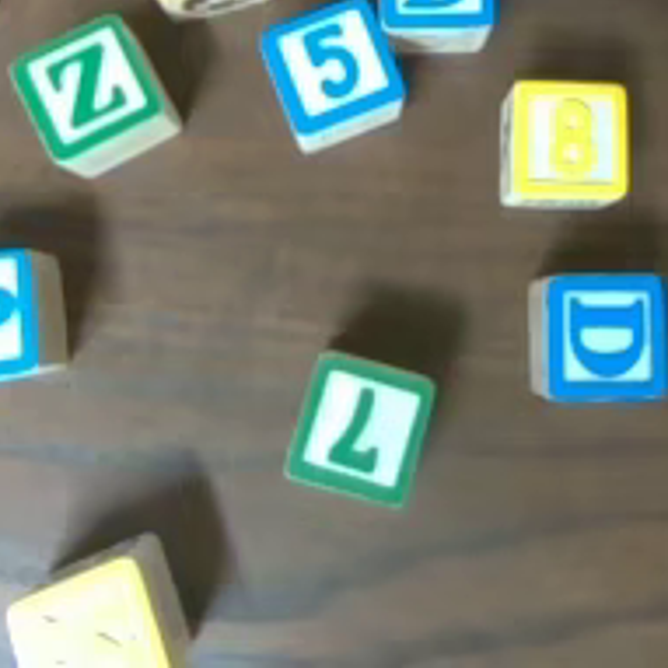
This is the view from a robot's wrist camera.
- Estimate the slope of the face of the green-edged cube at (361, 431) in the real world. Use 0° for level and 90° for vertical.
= 1 degree
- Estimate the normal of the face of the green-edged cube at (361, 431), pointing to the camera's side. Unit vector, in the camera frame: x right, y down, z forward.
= x=-0.02, y=-0.01, z=-1.00
